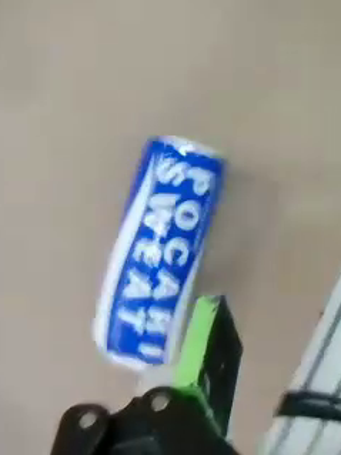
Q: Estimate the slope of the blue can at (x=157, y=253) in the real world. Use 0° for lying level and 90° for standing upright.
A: 1°
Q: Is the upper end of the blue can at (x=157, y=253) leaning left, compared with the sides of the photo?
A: no
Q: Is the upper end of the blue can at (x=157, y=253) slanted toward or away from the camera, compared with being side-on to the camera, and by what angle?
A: 4° toward
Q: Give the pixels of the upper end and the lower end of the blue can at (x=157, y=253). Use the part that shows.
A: (x=192, y=142) and (x=128, y=367)
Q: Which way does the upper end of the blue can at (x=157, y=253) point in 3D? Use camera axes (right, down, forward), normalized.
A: [0.29, -0.96, -0.02]
